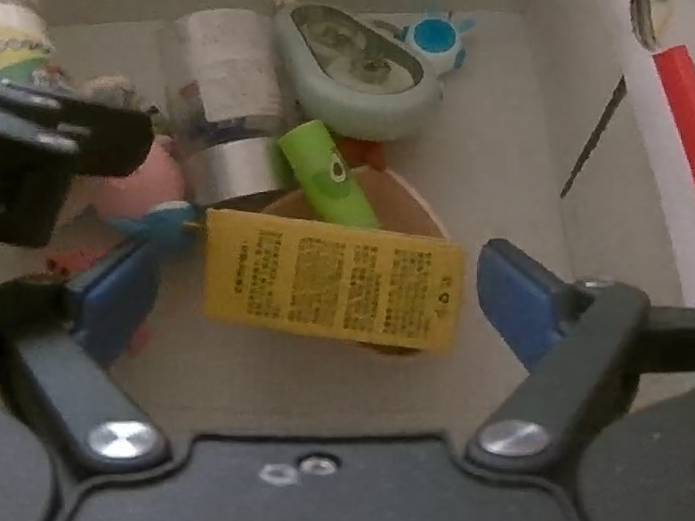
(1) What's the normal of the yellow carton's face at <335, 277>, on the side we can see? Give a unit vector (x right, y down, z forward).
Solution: x=0.02, y=0.04, z=-1.00
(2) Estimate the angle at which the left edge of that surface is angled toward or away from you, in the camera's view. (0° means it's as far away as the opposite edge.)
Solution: 0 deg
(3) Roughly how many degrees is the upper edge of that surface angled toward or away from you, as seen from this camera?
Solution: toward me by 4 deg
